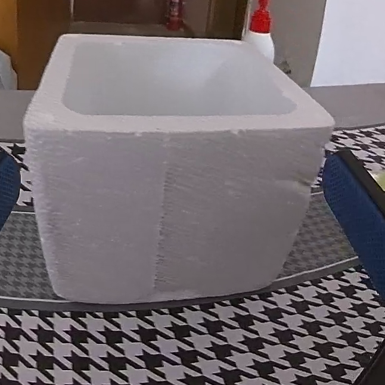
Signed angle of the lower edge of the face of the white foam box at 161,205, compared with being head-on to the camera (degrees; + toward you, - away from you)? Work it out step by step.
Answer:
Normal (right, down, forward): [0.21, 0.64, -0.74]
Result: -43
